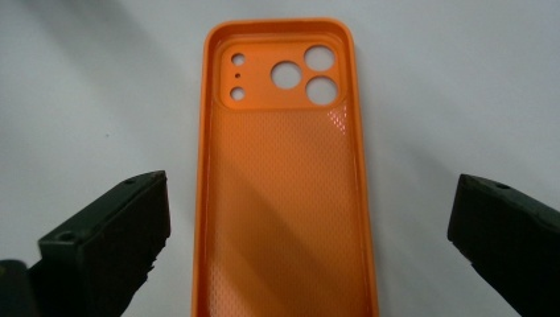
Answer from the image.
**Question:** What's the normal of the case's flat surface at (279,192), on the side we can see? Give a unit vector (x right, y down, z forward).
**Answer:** [-0.04, -0.26, -0.96]

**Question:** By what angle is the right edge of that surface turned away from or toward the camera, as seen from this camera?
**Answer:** 3 degrees toward.

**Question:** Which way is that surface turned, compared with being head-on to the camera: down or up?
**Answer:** Up.

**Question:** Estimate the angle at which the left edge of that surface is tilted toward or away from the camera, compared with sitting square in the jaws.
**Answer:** 3 degrees away.

